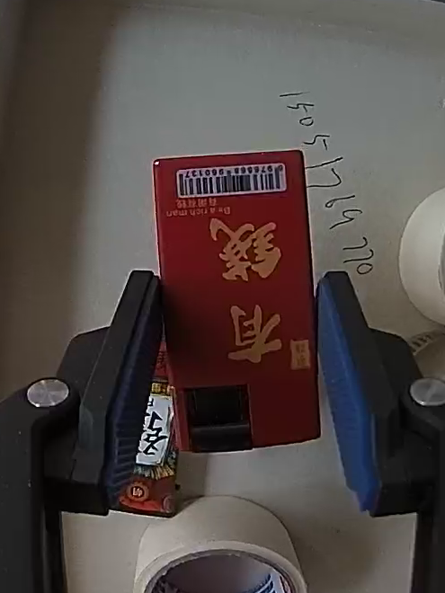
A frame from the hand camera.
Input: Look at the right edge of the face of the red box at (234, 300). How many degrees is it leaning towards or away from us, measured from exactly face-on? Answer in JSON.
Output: {"direction": "away", "degrees": 3}
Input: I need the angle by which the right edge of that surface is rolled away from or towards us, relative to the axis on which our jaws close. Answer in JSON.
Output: {"direction": "away", "degrees": 3}
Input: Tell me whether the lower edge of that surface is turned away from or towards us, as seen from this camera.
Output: Away
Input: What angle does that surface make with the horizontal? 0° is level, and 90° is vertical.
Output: 2°
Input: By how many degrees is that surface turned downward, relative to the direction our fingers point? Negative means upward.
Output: -21
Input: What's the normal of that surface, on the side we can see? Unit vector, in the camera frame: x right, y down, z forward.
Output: (0.03, 0.16, -0.99)
